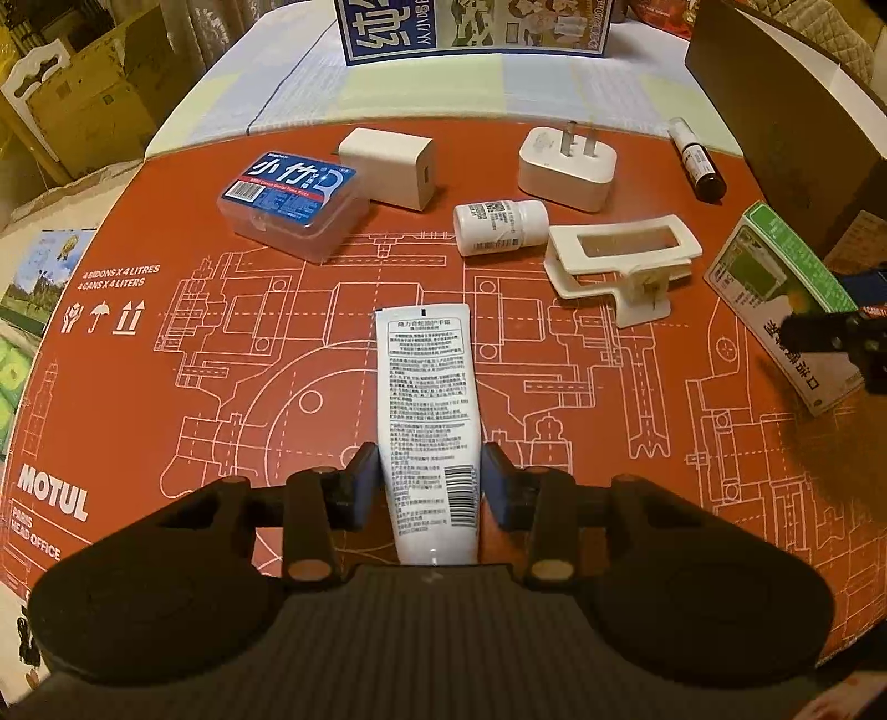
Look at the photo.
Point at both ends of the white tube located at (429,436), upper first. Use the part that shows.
(419,305) and (439,566)
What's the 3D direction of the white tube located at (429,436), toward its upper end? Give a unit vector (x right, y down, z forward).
(-0.09, -0.87, 0.49)
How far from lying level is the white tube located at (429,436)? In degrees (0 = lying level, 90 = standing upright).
4 degrees
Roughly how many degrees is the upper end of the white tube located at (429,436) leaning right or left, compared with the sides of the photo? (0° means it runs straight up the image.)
4 degrees left
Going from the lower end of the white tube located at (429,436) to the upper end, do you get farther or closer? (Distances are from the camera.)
farther
